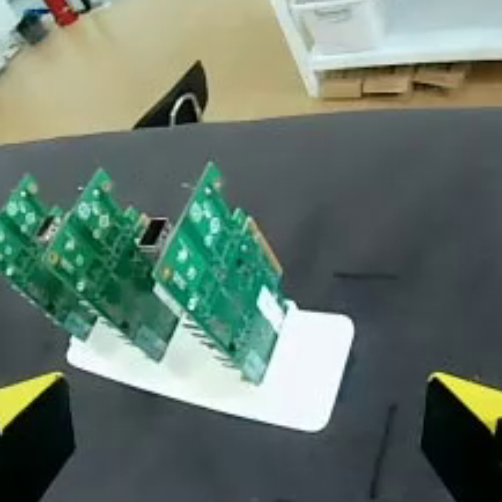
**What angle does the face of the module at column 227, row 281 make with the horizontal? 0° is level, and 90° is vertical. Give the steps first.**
Normal (right, down, forward): [0.86, 0.07, -0.50]
Up: [-0.38, -0.59, -0.71]
Result: 89°

